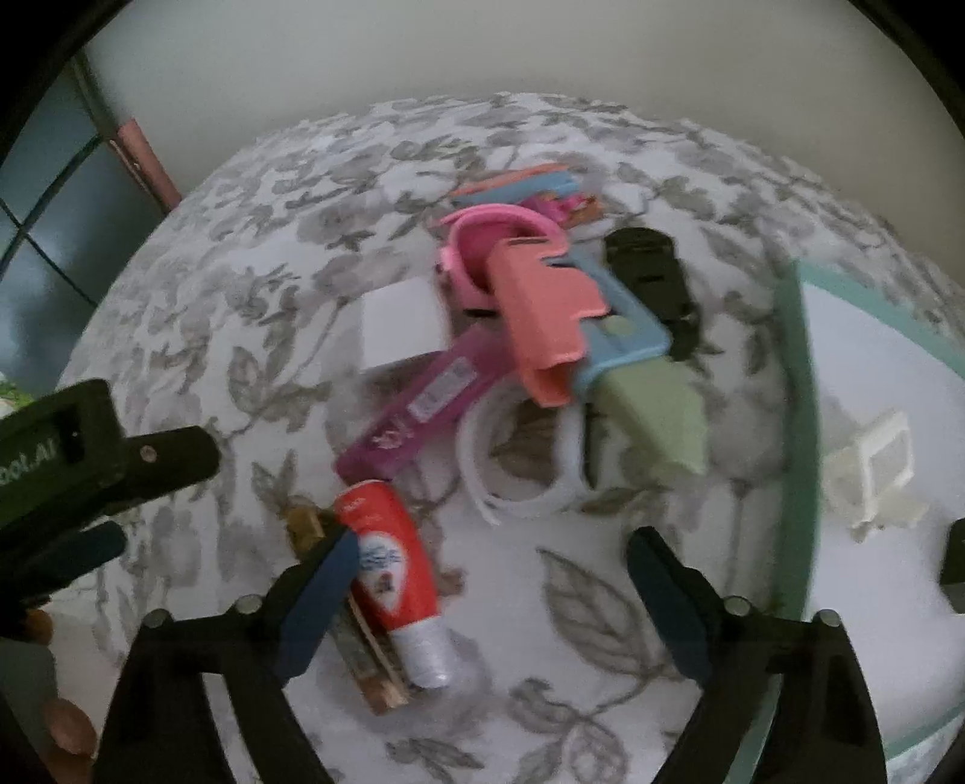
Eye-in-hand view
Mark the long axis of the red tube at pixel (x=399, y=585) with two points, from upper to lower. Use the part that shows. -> (x=368, y=480) and (x=437, y=687)
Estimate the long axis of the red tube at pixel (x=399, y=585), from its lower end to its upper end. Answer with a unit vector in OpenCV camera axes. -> (-0.33, -0.85, 0.42)
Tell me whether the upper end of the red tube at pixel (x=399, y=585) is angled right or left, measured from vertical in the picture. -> Left.
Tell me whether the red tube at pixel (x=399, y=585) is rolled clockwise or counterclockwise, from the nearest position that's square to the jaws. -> Counterclockwise.
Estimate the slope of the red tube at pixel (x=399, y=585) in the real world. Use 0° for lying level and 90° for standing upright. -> 4 degrees.
